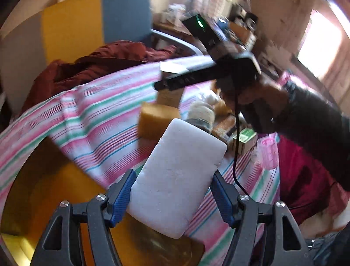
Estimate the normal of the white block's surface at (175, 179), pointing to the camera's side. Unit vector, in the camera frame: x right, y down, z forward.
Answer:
(0.07, -0.38, -0.92)
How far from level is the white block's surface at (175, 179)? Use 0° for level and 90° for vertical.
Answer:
16°.
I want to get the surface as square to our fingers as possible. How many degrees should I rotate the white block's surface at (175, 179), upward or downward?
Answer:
Turn it downward by 37°.
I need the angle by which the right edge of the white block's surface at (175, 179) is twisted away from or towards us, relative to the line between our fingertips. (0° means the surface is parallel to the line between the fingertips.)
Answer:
Away from us by 2°.
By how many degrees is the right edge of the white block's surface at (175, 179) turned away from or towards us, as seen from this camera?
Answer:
Away from us by 4°.
